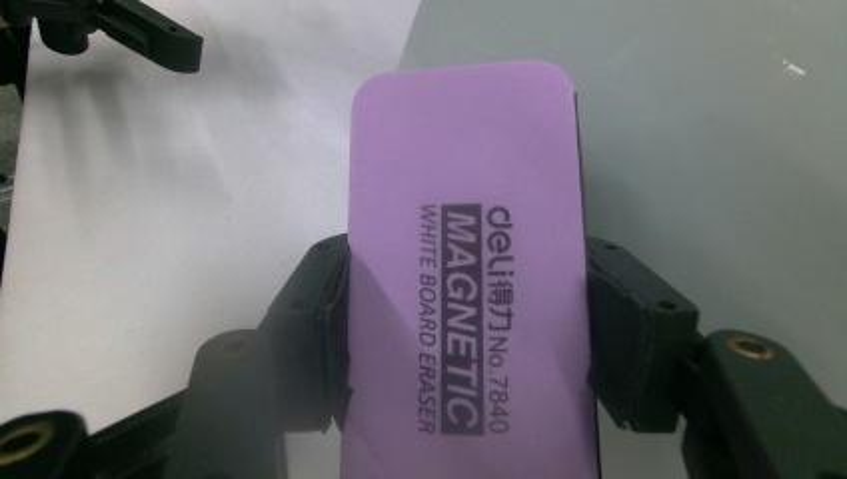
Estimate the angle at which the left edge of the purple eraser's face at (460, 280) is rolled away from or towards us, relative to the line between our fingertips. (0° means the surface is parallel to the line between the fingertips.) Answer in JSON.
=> {"direction": "away", "degrees": 11}
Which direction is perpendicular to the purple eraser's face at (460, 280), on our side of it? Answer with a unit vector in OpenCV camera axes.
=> x=-0.18, y=-0.22, z=-0.96
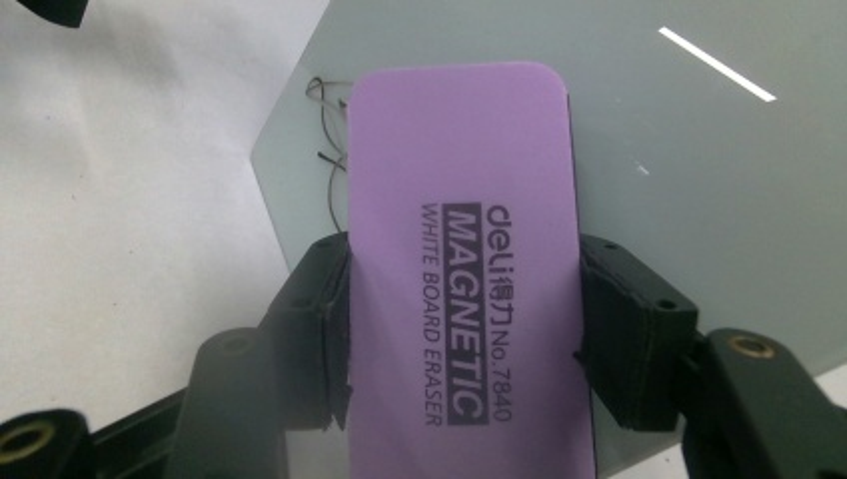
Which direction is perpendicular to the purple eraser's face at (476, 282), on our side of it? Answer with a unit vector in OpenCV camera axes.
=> x=-0.05, y=-0.04, z=-1.00
